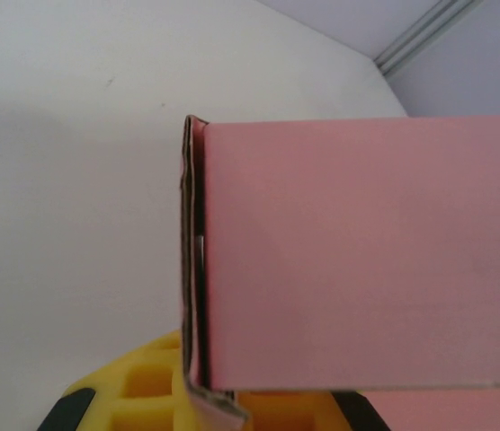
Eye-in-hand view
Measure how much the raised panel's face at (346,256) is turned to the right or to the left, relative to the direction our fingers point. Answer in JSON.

{"direction": "right", "degrees": 1}

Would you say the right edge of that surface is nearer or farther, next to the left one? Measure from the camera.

Farther

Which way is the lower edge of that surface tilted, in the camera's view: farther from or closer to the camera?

Closer

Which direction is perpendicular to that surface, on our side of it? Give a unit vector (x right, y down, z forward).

(0.10, -0.26, -0.96)

